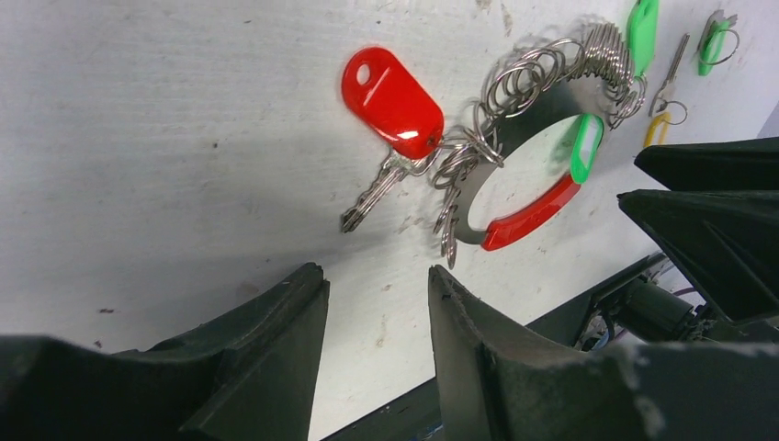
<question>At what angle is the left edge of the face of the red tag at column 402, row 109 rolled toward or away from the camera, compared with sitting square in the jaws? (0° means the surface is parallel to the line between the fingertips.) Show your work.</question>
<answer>Normal (right, down, forward): x=0.59, y=0.39, z=-0.71
Line between the fingertips: x=1.00, y=0.01, z=-0.01
Result: Toward the camera by 36°.</answer>
